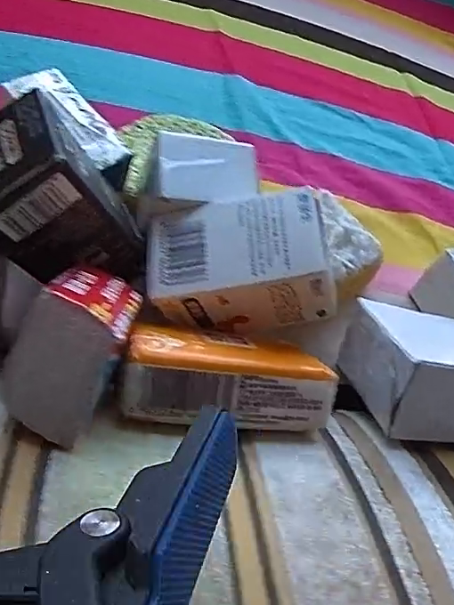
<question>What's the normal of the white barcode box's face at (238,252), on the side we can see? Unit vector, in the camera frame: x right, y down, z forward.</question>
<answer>(-0.21, -0.41, -0.89)</answer>
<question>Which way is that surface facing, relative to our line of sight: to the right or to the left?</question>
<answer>left</answer>
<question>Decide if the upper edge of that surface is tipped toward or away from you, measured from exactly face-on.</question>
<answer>away</answer>
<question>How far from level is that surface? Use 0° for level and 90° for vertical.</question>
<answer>31°</answer>
